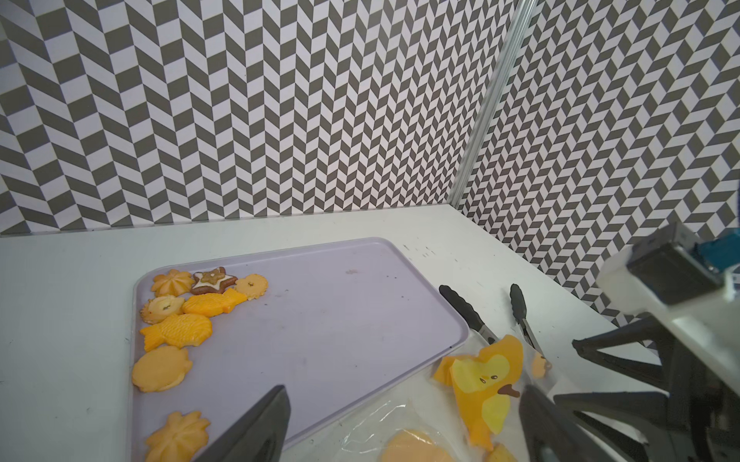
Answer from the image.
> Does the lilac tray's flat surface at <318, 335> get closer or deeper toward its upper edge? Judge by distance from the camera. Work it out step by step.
Normal (right, down, forward): (0.22, -0.85, -0.49)
Result: Deeper.
